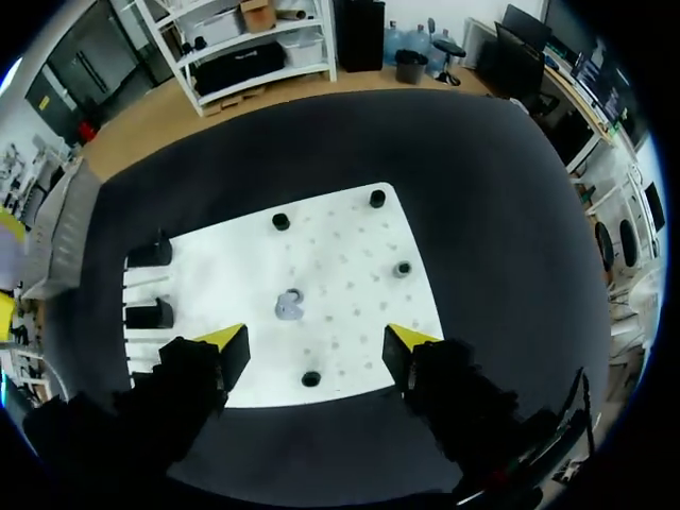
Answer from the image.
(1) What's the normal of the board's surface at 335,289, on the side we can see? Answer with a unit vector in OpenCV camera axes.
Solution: x=-0.01, y=-0.32, z=-0.95
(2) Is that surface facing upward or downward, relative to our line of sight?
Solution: Up
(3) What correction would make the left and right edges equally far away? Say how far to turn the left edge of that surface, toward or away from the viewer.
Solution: Turn it toward the viewer by 2 deg
